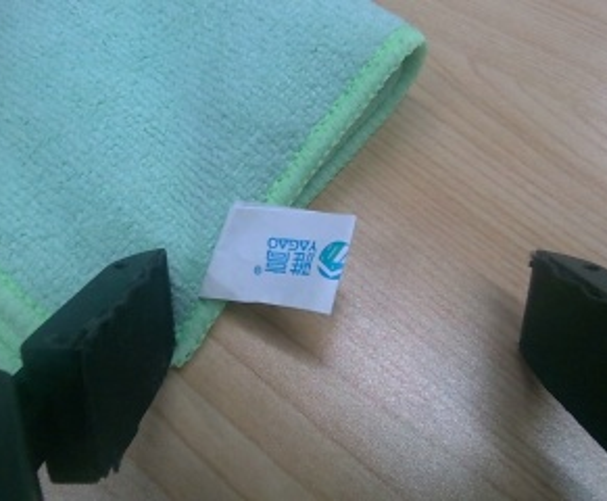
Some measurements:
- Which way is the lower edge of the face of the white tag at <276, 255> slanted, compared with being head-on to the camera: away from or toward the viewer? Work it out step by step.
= Normal (right, down, forward): (-0.27, -0.21, -0.94)
Result: toward
